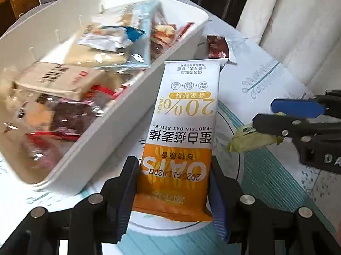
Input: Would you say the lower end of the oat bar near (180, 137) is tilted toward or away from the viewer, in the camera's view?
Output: Toward the viewer
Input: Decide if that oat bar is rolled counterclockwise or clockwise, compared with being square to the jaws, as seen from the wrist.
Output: Clockwise
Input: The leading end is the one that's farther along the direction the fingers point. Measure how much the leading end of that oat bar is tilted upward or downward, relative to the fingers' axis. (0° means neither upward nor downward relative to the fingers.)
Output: Upward by 47°
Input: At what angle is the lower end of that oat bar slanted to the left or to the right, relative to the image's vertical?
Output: To the left by 10°
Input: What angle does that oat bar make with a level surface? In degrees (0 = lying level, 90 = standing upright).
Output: 7°
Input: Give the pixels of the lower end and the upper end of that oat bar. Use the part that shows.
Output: (164, 220) and (193, 54)
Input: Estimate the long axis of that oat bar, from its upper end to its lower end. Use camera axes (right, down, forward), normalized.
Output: [-0.18, 0.90, -0.39]
